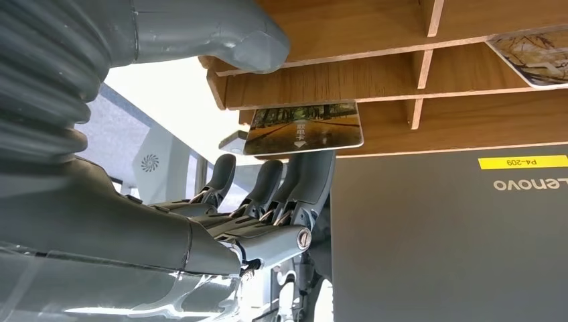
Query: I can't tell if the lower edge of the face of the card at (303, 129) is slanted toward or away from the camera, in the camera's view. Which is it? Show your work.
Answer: Normal (right, down, forward): x=-0.20, y=-0.72, z=-0.66
Result: Toward.
